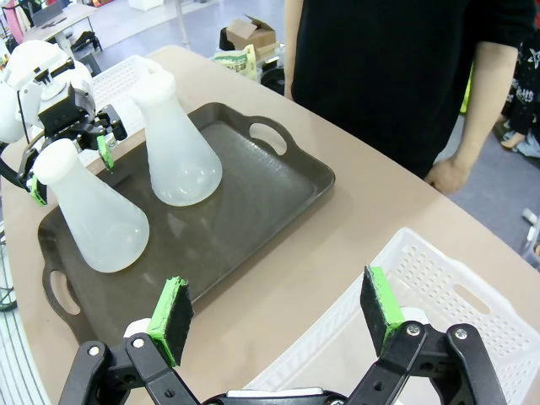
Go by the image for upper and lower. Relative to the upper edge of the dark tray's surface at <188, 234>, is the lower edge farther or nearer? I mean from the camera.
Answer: Nearer.
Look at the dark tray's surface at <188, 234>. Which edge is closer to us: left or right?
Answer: Right.
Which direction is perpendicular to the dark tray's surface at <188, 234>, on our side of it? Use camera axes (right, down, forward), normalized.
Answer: (-0.07, -0.60, -0.80)
